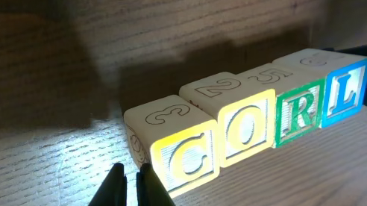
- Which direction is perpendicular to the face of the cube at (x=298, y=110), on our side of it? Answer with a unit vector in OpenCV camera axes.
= (0.52, 0.33, -0.79)
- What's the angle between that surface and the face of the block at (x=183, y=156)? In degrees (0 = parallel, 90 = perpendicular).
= 2 deg
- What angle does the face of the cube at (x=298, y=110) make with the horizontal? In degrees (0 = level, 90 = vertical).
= 1 deg
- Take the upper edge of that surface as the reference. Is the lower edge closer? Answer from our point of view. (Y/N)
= N
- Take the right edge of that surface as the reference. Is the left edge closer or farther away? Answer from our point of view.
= Closer
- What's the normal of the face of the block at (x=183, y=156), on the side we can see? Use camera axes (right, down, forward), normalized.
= (0.52, 0.31, -0.80)
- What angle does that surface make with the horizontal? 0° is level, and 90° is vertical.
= 2 deg
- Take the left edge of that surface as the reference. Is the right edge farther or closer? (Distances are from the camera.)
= Farther
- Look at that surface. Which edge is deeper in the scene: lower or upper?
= The lower edge
